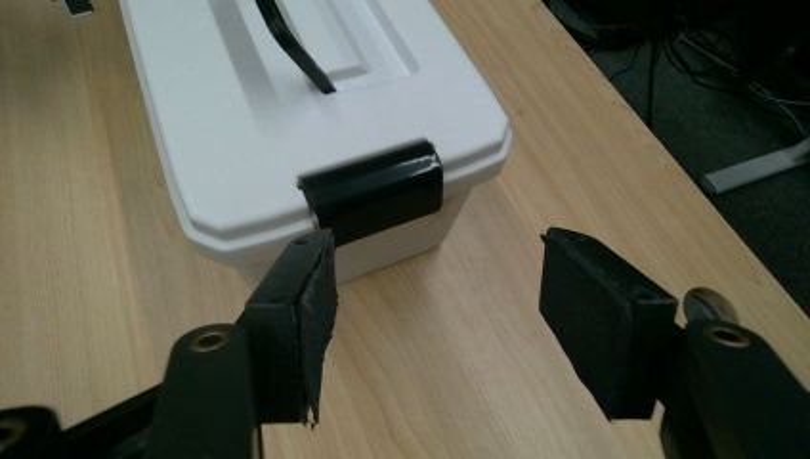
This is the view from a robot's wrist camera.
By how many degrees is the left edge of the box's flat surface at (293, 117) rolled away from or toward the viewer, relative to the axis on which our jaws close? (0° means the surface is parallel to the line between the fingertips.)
6 degrees toward the viewer.

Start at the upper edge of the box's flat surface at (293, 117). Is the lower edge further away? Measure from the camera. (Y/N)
N

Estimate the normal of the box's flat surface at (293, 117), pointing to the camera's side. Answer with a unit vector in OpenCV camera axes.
[0.11, -0.42, -0.90]

